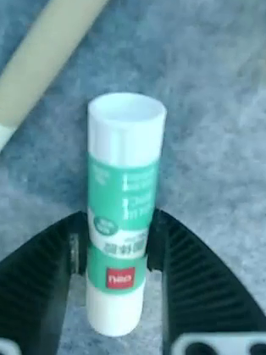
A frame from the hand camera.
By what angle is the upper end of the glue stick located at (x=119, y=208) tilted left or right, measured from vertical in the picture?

Right by 2°.

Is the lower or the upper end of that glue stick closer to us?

Upper.

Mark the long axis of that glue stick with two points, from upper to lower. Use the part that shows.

(x=123, y=93) and (x=115, y=336)

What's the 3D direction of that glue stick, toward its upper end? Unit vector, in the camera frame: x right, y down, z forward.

[0.04, -0.84, -0.54]

